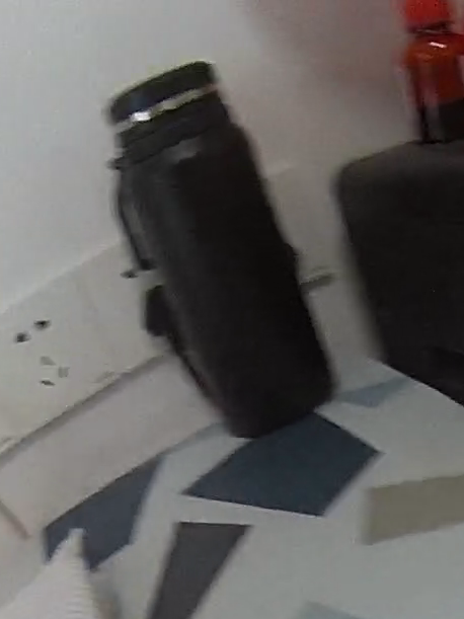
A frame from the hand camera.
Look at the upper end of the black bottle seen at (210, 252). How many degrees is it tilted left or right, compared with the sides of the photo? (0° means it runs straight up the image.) 19 degrees left
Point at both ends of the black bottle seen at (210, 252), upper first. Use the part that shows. (153, 76) and (276, 430)
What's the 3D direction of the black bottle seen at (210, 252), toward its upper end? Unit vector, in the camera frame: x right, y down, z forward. [-0.36, -0.92, -0.18]
